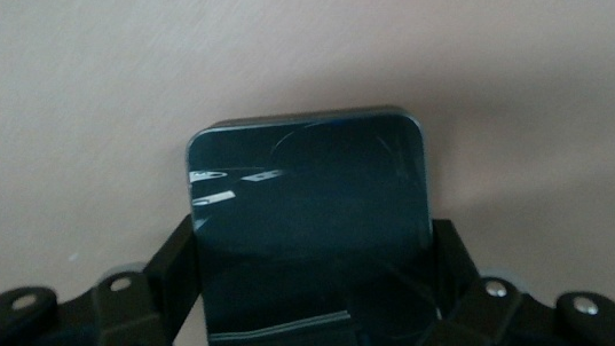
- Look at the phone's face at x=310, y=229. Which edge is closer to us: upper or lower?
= The upper edge.
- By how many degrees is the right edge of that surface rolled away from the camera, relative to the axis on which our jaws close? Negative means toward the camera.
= 1
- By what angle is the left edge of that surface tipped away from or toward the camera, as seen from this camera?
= 4 degrees away from the camera.
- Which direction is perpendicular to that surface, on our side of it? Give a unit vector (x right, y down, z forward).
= x=-0.07, y=0.22, z=-0.97
